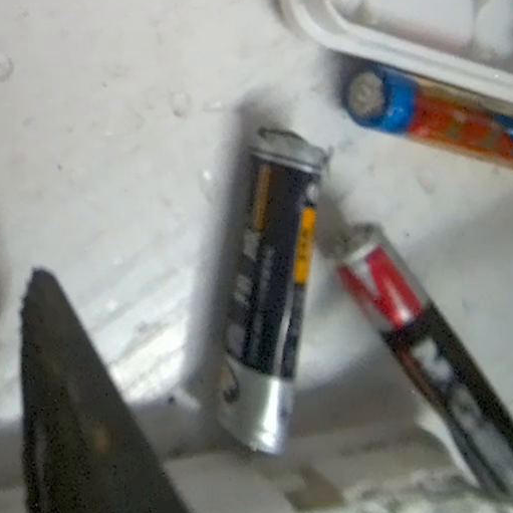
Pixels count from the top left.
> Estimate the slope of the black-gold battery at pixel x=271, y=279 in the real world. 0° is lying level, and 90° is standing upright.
0°
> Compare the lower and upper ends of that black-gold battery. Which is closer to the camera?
upper
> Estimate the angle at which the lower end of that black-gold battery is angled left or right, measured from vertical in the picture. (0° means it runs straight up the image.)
7° left
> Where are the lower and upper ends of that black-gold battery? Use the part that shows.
x=249, y=446 and x=290, y=132
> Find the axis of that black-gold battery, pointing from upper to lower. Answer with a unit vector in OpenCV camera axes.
(-0.22, 0.96, 0.14)
